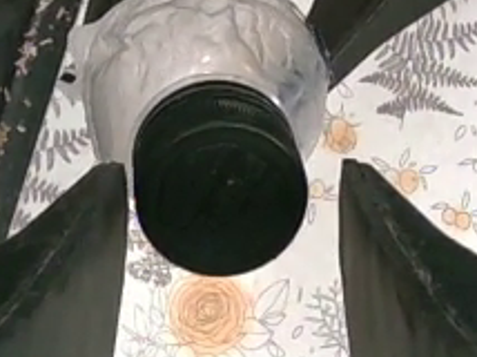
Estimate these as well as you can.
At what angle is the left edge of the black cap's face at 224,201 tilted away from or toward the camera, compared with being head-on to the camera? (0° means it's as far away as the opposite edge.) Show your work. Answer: Normal (right, down, forward): [0.11, 0.42, -0.90]
Result: 6 deg toward the camera.
